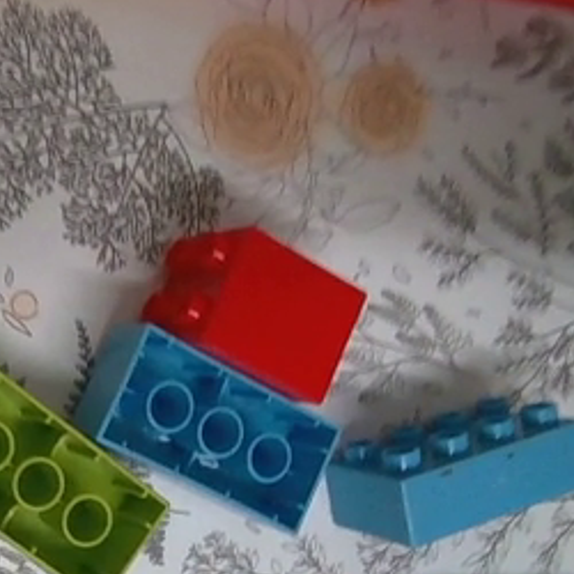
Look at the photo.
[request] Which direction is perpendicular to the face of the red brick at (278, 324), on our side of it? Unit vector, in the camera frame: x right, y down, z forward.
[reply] [0.57, -0.04, -0.82]
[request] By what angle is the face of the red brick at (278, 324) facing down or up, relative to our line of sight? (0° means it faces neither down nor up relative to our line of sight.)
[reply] 0°
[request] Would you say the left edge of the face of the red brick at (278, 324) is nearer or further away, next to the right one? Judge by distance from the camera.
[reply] nearer
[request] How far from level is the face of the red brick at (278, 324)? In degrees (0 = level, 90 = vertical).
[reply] 1°
